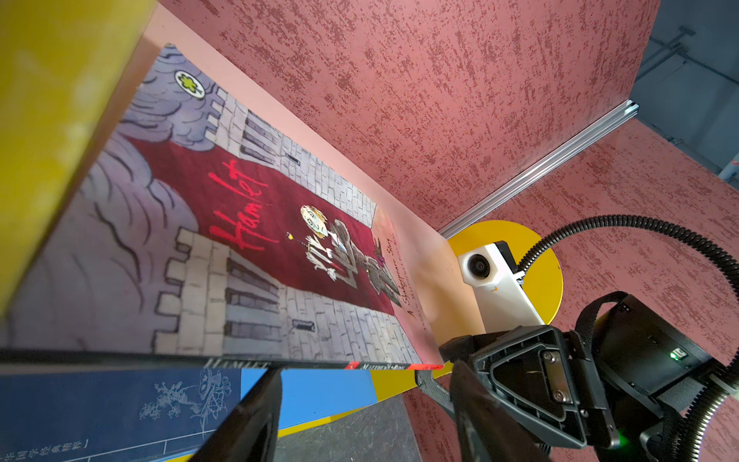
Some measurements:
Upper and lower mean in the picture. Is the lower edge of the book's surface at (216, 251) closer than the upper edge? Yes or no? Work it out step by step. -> Normal (right, down, forward): x=0.75, y=-0.53, z=-0.39
Result: yes
